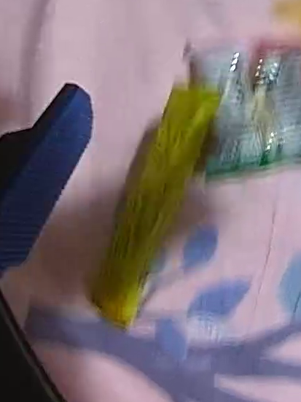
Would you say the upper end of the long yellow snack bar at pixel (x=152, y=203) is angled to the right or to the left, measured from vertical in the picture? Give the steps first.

Ends: upper (x=199, y=84); lower (x=106, y=320)
Result: Right.

